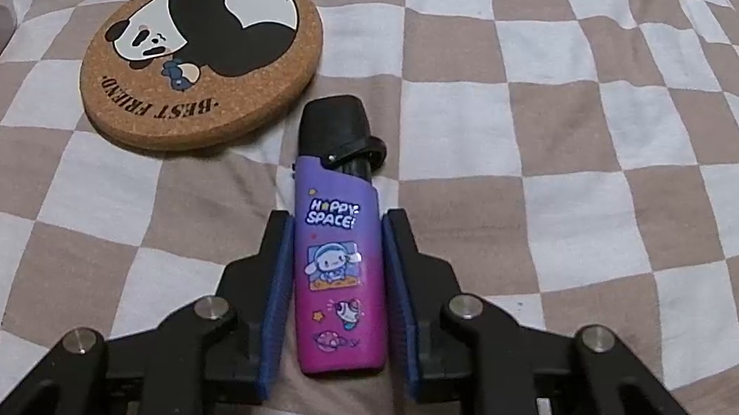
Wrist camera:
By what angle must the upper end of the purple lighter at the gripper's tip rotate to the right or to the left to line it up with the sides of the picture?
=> 0 degrees
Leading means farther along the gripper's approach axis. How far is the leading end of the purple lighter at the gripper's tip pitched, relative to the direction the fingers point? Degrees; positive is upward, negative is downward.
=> 37
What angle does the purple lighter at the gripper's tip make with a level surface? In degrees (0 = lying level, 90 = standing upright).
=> 0 degrees
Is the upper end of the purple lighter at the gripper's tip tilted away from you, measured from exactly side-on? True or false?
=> True
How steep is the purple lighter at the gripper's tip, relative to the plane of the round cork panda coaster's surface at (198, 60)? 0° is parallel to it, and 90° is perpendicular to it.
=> 3 degrees
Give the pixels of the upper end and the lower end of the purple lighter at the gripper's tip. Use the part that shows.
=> (336, 96) and (337, 373)
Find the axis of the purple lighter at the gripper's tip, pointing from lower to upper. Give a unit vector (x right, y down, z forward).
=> x=-0.04, y=-0.90, z=0.43
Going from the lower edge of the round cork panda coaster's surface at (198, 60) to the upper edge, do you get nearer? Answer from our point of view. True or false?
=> False
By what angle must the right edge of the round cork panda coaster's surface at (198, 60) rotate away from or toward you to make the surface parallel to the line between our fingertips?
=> Turn it away from me by 4 degrees
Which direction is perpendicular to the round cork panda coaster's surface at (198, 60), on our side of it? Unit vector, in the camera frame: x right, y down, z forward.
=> x=0.02, y=-0.47, z=-0.88
